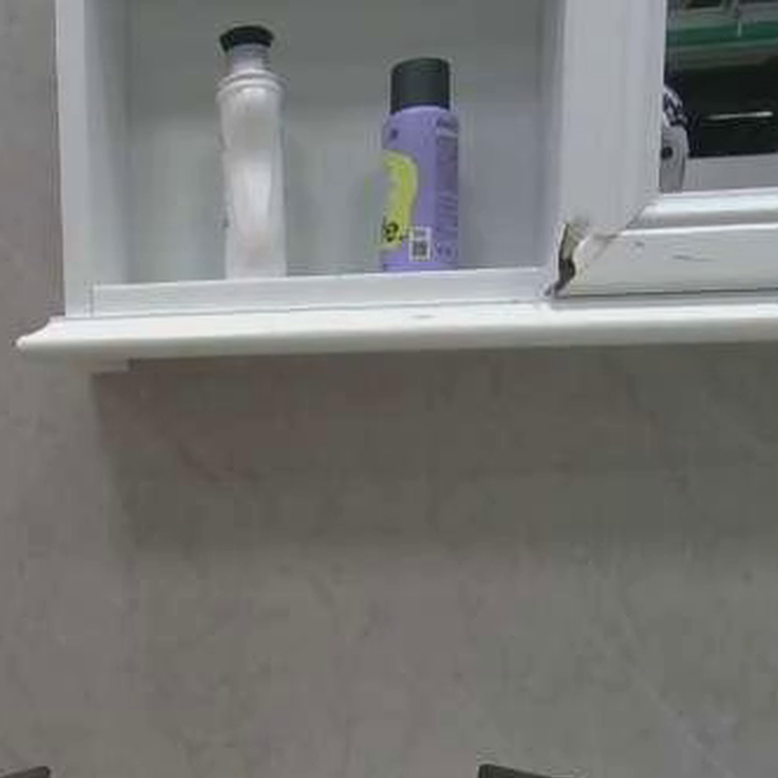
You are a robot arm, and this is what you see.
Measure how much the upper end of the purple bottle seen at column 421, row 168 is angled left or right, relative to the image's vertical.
0°
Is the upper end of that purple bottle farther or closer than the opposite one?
farther
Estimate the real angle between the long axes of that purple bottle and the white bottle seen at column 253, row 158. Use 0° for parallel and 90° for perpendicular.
2°
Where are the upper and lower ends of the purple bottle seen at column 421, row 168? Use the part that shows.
column 422, row 58 and column 421, row 271
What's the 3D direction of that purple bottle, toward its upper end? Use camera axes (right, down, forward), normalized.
(-0.01, -0.99, 0.12)
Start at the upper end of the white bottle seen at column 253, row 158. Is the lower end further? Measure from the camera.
no
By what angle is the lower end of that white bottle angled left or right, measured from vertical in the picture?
right by 2°
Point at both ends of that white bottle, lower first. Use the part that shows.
column 259, row 277 and column 248, row 26
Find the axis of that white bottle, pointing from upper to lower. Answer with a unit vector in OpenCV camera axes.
(0.05, 0.99, -0.11)
